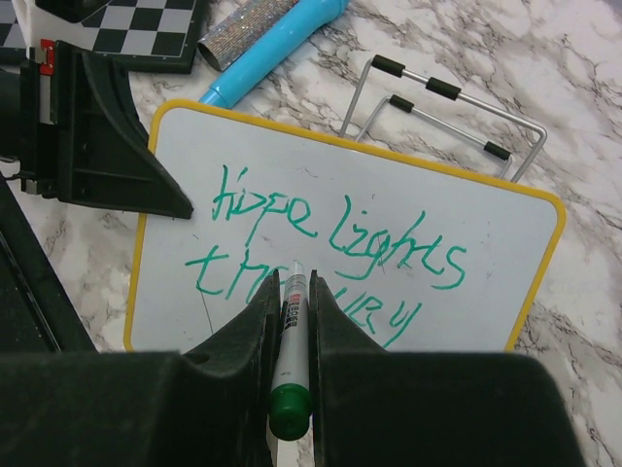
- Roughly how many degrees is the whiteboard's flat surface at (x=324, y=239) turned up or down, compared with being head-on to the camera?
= down by 12°
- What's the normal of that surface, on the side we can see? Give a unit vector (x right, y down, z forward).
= [-0.02, 0.18, -0.98]
